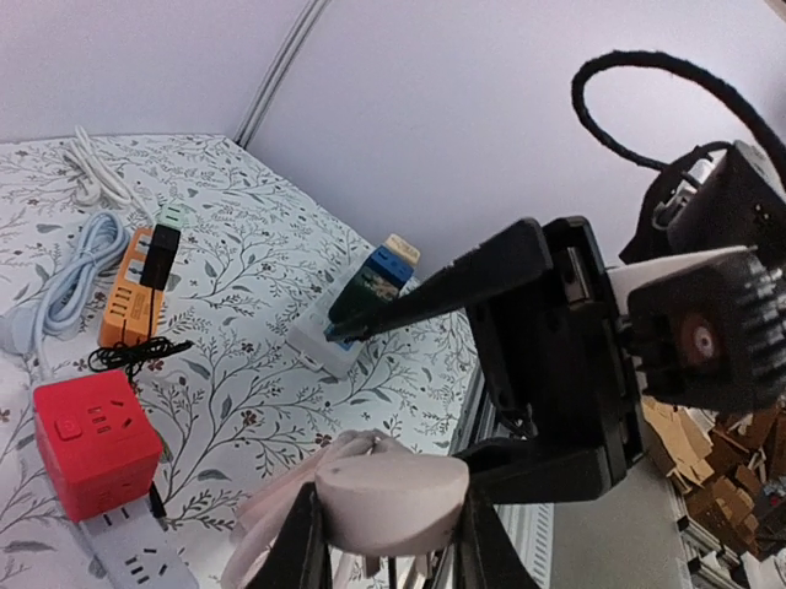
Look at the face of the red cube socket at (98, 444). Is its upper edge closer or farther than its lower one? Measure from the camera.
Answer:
farther
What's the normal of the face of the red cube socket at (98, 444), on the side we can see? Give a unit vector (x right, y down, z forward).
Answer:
[0.54, -0.73, -0.42]
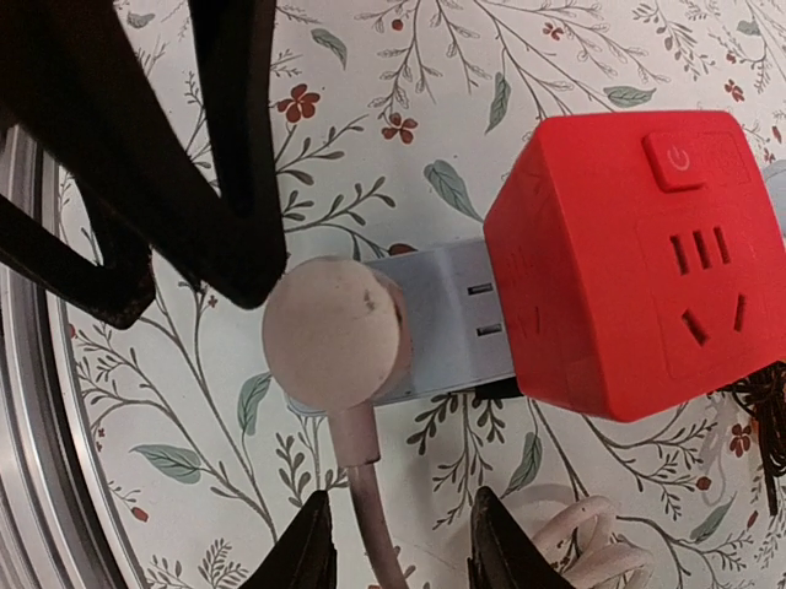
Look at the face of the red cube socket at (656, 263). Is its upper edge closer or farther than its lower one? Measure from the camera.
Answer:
farther
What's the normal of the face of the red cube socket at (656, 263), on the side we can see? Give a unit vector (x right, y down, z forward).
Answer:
[-0.03, -0.16, -0.99]
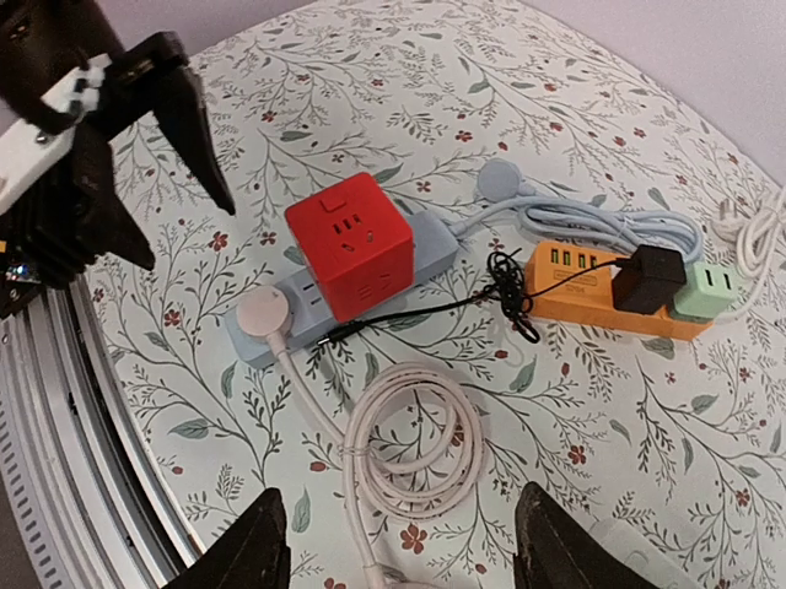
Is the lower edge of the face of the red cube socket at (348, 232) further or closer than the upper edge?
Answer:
closer
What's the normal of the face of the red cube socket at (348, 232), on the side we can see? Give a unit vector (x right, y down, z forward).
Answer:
[-0.03, -0.43, -0.90]
